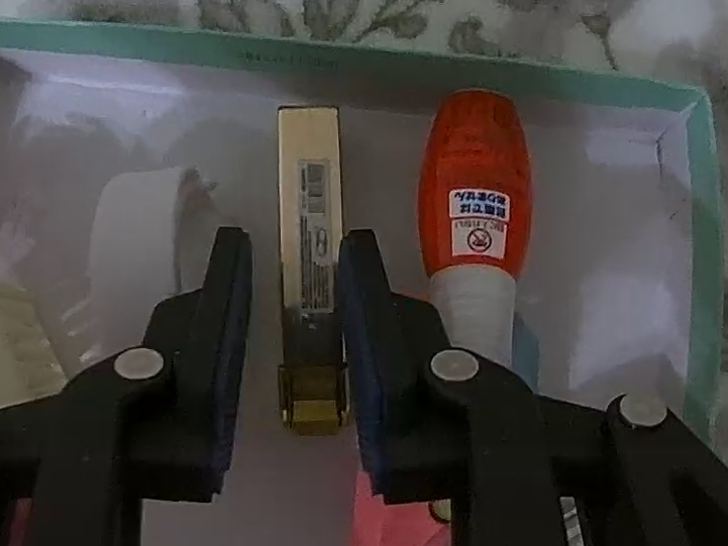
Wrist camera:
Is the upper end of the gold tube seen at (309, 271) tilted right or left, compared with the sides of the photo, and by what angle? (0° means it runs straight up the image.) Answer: Left by 1°
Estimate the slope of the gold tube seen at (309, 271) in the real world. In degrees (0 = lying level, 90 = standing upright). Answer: 1°
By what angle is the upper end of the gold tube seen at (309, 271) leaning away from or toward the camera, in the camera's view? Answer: Away by 6°
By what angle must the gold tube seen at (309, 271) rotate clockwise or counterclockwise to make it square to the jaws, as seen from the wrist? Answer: 0°
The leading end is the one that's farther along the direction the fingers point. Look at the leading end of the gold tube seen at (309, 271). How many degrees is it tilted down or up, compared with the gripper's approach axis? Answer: Up by 52°
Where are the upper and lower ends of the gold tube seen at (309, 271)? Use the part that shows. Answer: (307, 106) and (310, 435)
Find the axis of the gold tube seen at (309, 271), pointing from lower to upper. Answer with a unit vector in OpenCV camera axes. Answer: x=-0.03, y=-0.99, z=0.10
